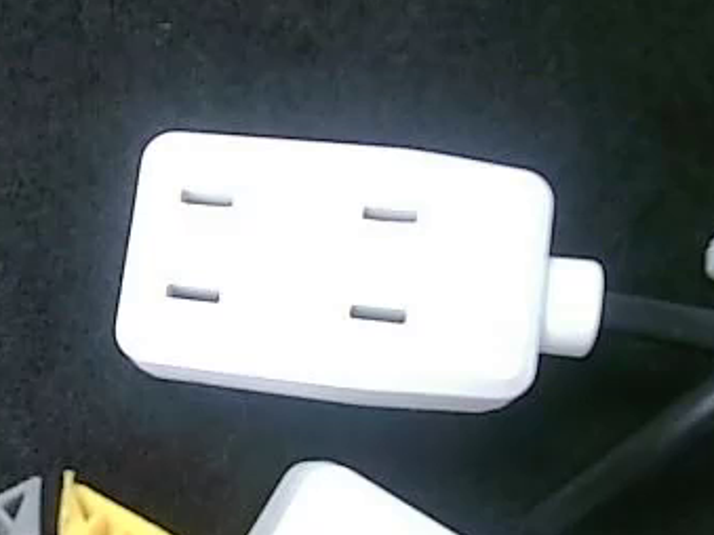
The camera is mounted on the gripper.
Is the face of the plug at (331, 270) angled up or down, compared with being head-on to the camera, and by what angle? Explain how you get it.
Normal (right, down, forward): (0.12, -0.19, -0.97)
Result: 11° up
